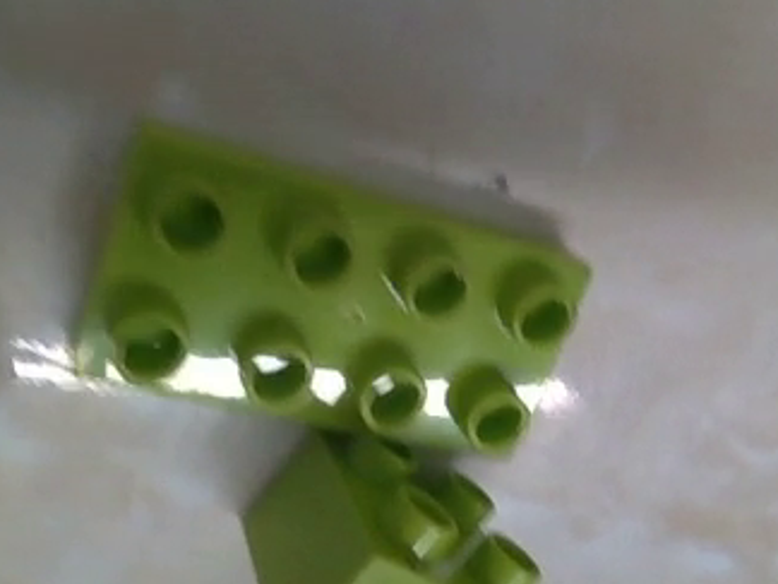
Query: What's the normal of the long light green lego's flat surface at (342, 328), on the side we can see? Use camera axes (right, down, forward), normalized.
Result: x=0.28, y=0.35, z=-0.89
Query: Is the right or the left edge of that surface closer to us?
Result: the left edge
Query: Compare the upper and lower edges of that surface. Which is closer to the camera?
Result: the upper edge
